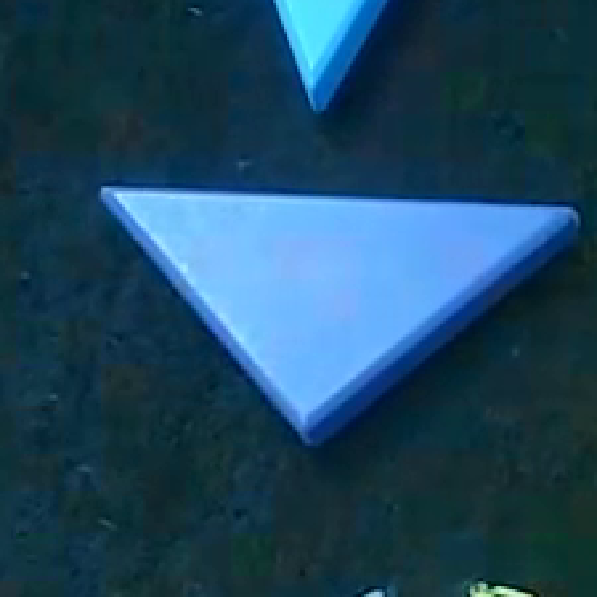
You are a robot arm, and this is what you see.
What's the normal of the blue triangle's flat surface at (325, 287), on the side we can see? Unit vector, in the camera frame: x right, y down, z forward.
(-0.19, -0.39, -0.90)
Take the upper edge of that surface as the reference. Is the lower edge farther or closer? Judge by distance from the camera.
Closer
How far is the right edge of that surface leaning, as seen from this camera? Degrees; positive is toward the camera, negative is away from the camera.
11
